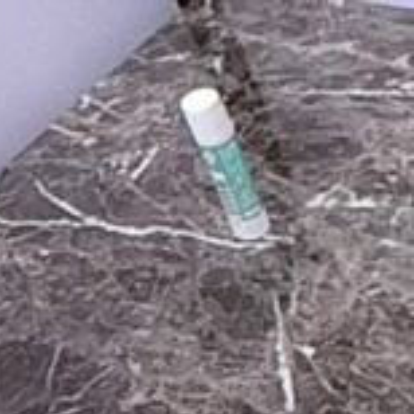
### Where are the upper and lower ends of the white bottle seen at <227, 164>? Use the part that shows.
<195, 89> and <255, 239>

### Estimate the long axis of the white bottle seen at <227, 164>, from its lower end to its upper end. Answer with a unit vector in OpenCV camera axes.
(-0.30, -0.80, -0.52)

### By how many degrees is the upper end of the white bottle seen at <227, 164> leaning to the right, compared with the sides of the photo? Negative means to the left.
-22

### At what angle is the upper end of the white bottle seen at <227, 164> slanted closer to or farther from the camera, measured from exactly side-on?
30 degrees closer

